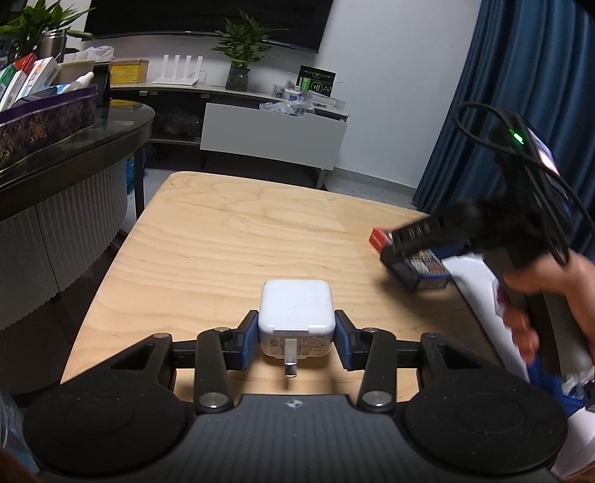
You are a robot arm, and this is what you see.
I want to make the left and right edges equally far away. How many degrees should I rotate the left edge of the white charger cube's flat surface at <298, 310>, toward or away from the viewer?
Turn it 2 degrees away from the viewer
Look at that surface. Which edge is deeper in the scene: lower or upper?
The upper edge
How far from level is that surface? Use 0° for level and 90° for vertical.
12 degrees
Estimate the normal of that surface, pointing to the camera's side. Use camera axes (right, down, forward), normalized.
(0.03, -0.81, -0.59)
